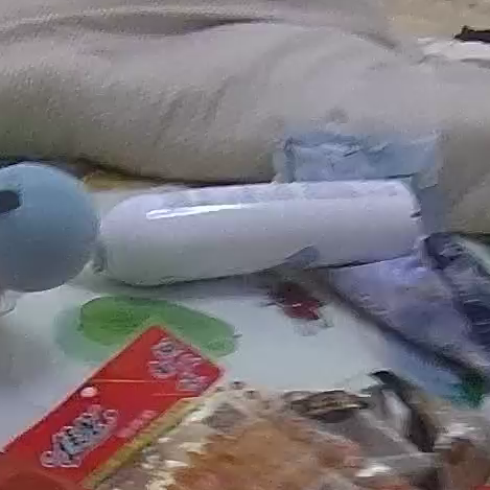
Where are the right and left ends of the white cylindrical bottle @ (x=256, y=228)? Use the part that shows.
(x=420, y=218) and (x=92, y=249)
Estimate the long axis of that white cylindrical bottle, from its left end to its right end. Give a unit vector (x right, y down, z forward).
x=0.93, y=-0.11, z=0.35
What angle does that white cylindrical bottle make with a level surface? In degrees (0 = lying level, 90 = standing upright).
10 degrees
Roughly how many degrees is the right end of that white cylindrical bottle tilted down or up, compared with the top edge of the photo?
5 degrees up
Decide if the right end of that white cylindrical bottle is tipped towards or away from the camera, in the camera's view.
away
